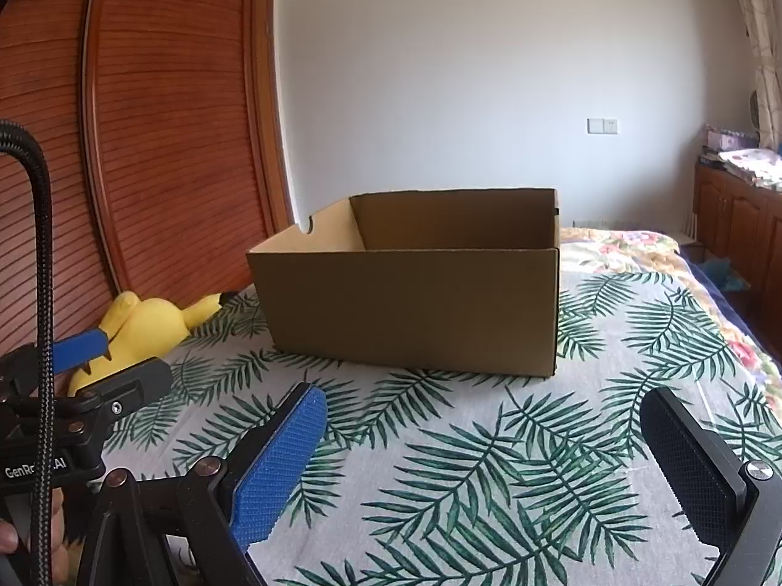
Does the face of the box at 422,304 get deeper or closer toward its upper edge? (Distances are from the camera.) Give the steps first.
Normal (right, down, forward): (-0.36, 0.50, -0.79)
Result: closer
